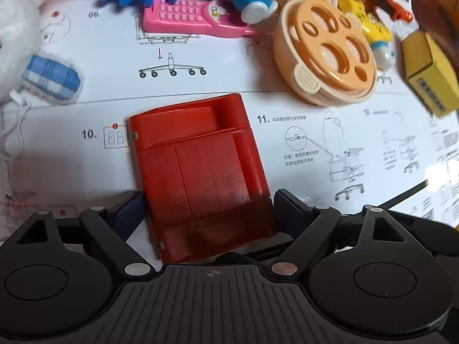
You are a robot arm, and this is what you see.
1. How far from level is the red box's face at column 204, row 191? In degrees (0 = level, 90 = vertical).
6°.
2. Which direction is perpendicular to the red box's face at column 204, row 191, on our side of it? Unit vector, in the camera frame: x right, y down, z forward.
x=0.21, y=-0.11, z=-0.97
